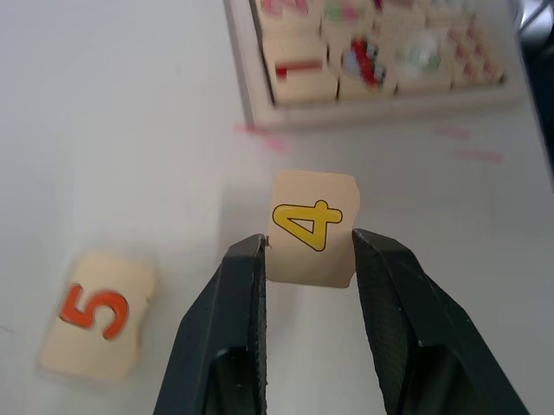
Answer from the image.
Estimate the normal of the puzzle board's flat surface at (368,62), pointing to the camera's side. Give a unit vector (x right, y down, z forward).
[0.13, -0.28, -0.95]

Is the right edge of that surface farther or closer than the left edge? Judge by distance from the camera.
farther

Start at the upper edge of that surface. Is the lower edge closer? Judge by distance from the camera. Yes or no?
yes

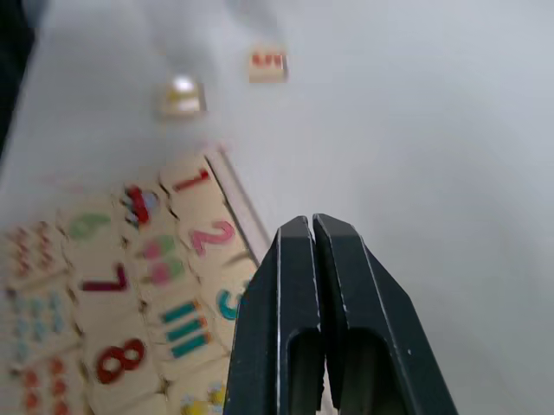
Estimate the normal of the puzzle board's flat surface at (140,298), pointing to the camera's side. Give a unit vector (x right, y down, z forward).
[-0.04, -0.52, -0.85]

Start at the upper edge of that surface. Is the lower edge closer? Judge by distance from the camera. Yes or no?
yes

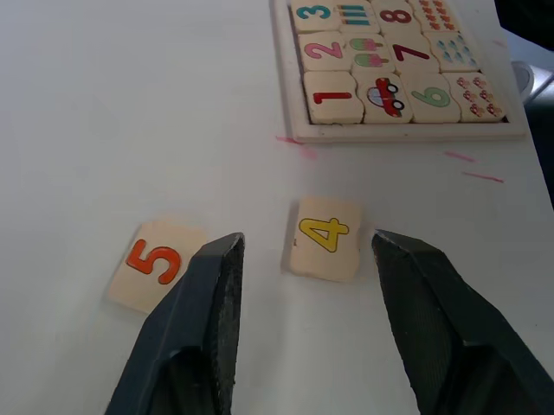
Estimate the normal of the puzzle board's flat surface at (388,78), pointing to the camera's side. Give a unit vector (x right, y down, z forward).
[0.10, -0.45, -0.88]

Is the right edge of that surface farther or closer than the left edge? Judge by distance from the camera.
farther

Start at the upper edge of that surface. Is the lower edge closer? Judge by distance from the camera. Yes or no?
yes

